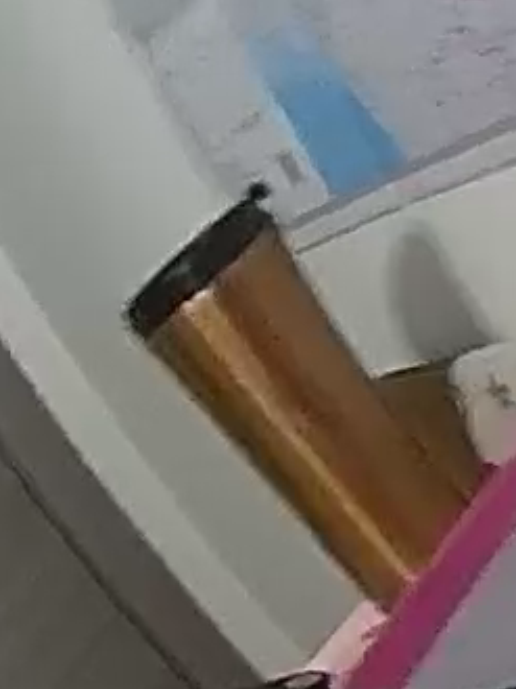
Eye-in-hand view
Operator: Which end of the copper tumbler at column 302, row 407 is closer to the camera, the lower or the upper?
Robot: Upper
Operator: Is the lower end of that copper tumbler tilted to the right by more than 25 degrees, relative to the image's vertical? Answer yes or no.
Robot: Yes
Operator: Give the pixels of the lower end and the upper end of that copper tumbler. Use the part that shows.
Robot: column 427, row 565 and column 186, row 244
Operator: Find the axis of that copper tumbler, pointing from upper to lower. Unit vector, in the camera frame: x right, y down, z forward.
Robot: [0.61, 0.76, 0.20]
